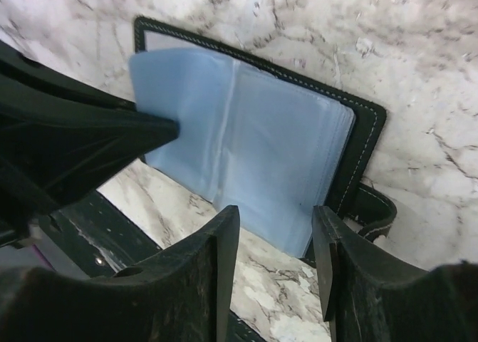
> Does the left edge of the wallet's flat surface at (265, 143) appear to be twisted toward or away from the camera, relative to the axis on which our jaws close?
away from the camera
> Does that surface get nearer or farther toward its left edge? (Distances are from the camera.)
farther
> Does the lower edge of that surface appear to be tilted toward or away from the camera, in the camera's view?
away from the camera
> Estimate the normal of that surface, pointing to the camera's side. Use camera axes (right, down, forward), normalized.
[-0.63, 0.27, -0.73]
